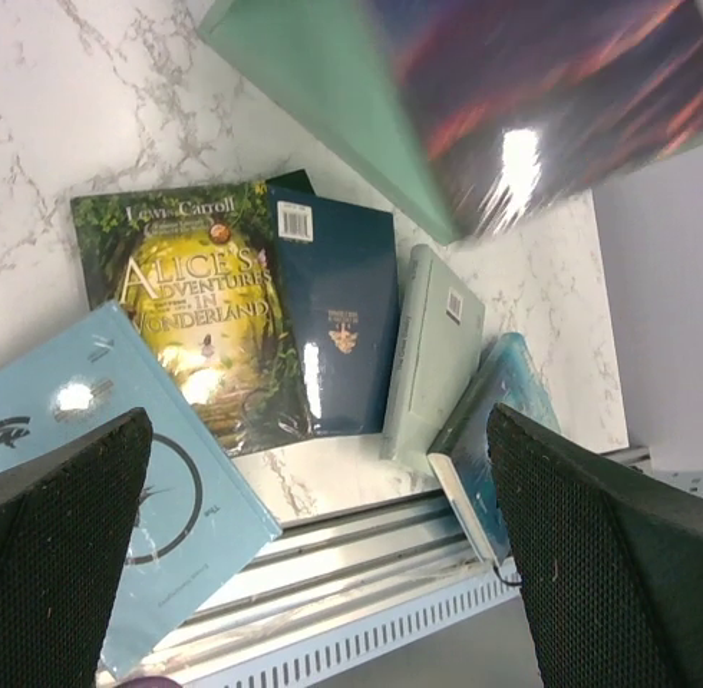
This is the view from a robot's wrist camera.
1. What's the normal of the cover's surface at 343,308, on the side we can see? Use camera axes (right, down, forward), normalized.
[0.62, -0.12, -0.78]
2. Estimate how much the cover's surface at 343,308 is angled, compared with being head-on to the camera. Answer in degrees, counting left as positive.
-38
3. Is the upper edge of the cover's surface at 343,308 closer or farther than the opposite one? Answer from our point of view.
farther
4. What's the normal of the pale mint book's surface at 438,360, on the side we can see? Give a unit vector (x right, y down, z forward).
[0.80, -0.04, -0.60]
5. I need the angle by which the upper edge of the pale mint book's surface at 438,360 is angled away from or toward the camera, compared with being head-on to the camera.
away from the camera by 3°
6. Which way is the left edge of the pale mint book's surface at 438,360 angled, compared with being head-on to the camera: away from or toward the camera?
toward the camera
